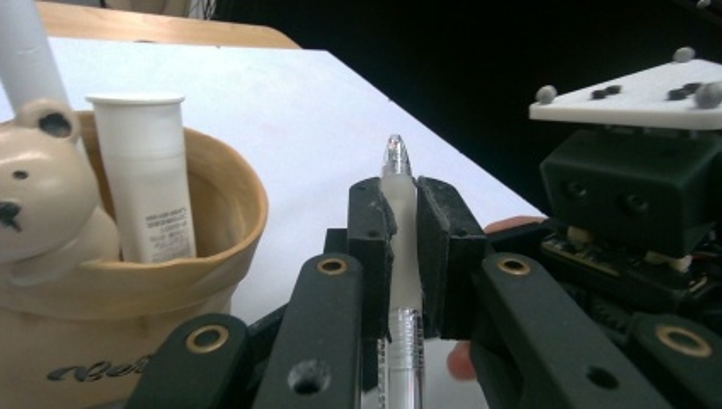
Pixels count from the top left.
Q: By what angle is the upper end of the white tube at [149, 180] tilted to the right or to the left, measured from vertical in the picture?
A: Left by 11 degrees.
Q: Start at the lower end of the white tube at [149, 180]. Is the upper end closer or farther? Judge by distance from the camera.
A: Closer.
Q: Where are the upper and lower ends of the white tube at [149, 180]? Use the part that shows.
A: [133, 93] and [165, 262]
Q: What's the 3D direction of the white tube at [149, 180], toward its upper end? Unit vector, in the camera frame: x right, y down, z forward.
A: [0.01, -0.94, -0.34]
